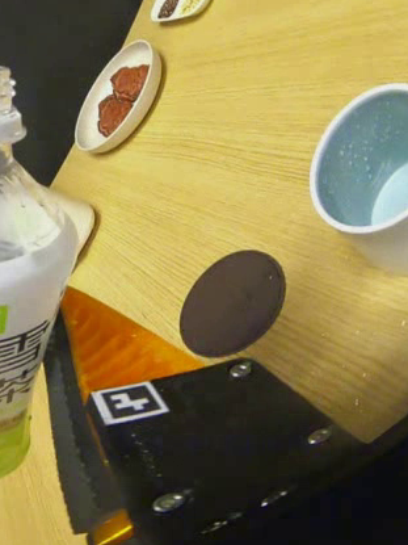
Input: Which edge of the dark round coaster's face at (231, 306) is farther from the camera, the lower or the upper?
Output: upper
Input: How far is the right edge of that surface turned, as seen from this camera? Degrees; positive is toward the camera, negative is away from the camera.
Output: 32
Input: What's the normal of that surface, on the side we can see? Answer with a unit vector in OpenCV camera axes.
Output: x=-0.57, y=-0.35, z=-0.75
